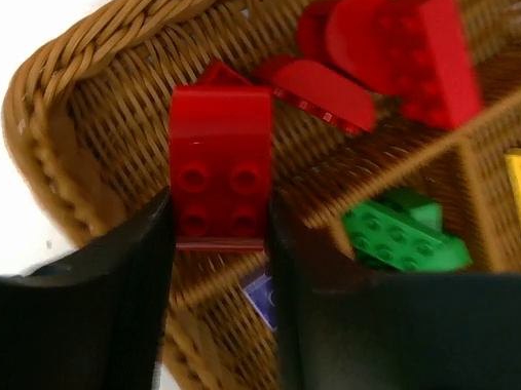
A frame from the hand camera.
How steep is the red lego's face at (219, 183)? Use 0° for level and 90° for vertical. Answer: 14°
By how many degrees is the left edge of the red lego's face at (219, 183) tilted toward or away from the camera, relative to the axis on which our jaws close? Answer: 0°
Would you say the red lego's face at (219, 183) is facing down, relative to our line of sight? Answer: Yes
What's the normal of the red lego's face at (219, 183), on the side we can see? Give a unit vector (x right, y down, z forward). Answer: (0.04, 0.44, -0.90)
